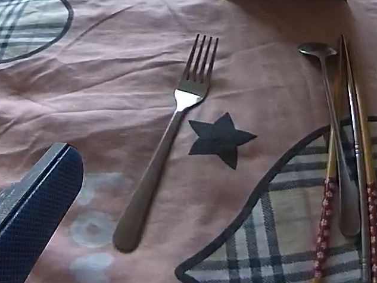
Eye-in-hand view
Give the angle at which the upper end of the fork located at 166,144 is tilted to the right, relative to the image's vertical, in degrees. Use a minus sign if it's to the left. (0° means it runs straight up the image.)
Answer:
24
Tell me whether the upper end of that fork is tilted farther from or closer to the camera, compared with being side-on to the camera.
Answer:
Farther
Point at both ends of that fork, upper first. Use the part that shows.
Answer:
214,36 and 119,250
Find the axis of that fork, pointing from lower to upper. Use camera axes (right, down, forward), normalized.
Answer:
[0.32, -0.80, 0.50]
